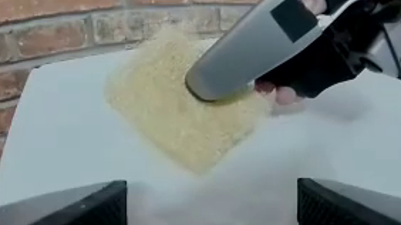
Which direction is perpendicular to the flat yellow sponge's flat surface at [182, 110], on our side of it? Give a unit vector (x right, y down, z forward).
[0.22, -0.07, -0.97]
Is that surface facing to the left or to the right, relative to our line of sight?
To the right.
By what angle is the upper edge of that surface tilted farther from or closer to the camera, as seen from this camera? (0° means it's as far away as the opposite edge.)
5 degrees farther from the camera.
